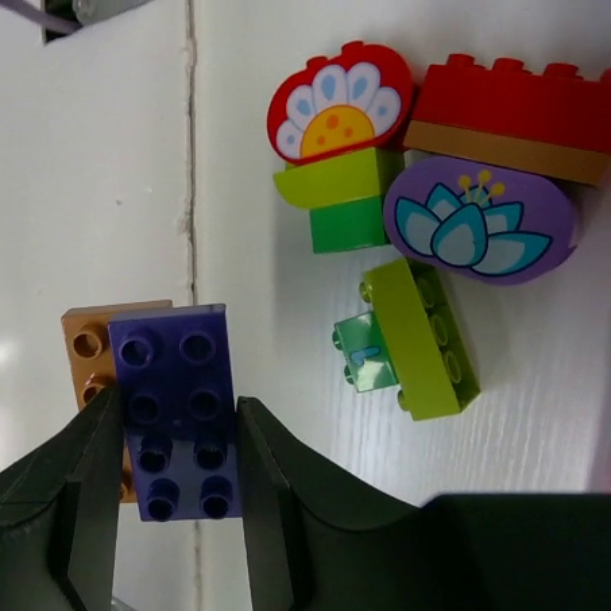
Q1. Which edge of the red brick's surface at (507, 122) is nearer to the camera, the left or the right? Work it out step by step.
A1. Normal (right, down, forward): [-0.47, 0.09, -0.88]
Result: right

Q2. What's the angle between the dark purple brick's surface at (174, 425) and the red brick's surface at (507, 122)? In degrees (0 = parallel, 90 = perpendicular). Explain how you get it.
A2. Normal (right, down, forward): [0.11, 0.22, -0.97]
Other normal: [-0.47, 0.09, -0.88]
Result: 35 degrees

